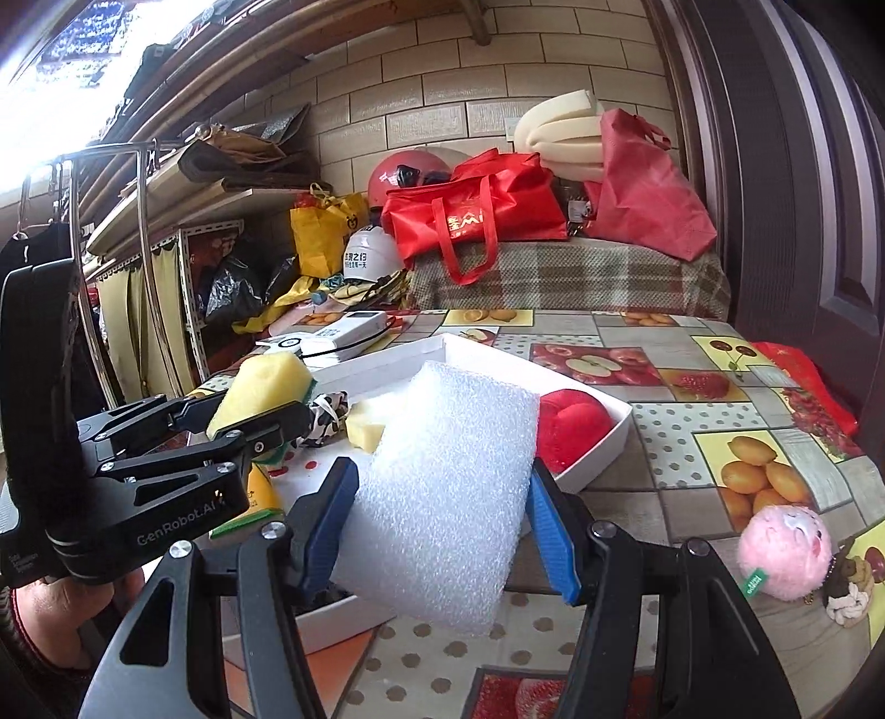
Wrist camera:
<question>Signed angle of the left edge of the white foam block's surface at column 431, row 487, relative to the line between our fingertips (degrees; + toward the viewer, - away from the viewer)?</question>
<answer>-1</answer>
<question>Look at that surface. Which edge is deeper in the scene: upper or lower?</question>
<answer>The upper edge</answer>
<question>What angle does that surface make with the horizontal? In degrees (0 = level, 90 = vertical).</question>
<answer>30°</answer>
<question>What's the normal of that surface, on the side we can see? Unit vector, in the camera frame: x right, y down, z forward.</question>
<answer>(0.00, -0.59, -0.81)</answer>
